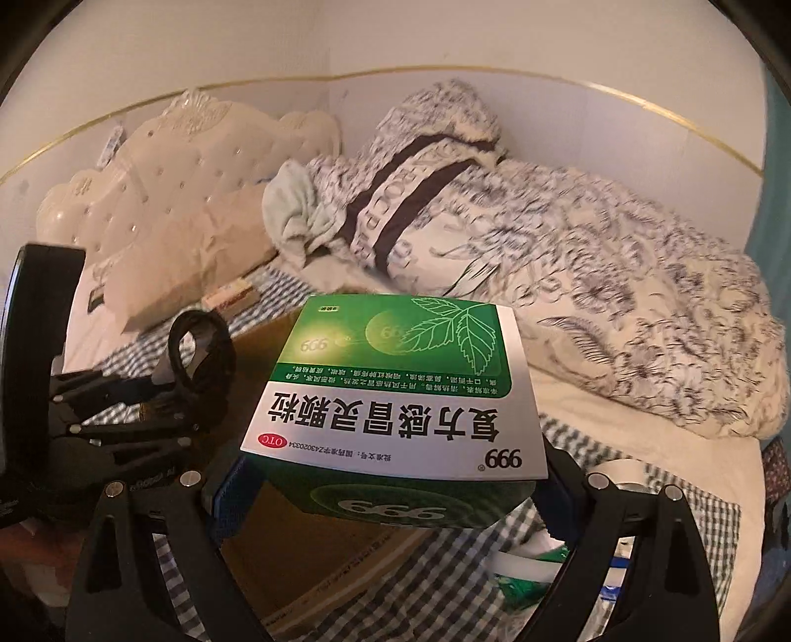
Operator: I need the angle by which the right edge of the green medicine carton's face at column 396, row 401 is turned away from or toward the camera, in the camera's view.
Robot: 0 deg
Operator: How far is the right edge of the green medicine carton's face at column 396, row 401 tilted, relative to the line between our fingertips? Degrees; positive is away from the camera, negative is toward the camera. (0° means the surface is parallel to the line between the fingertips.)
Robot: 0
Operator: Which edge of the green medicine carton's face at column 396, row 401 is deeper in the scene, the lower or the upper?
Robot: the upper edge
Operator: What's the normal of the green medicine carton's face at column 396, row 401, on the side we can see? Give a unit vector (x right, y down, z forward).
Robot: (0.00, -0.73, -0.69)
